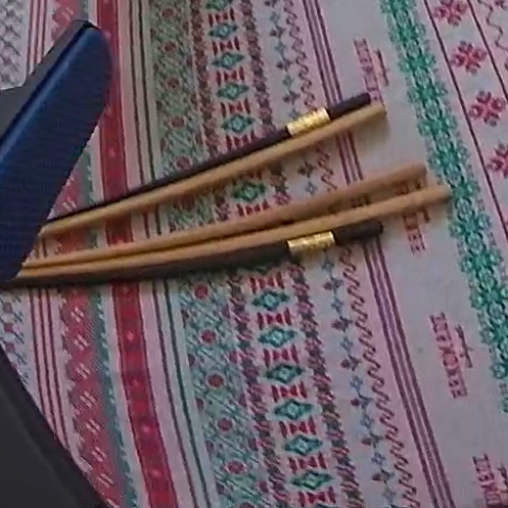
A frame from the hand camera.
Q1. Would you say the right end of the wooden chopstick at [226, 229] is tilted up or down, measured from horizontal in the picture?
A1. Up

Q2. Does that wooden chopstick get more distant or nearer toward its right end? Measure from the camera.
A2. Nearer

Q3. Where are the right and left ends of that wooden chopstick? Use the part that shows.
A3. [425, 167] and [22, 266]

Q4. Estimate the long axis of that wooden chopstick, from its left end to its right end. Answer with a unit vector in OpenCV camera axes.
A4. (0.94, -0.28, -0.21)

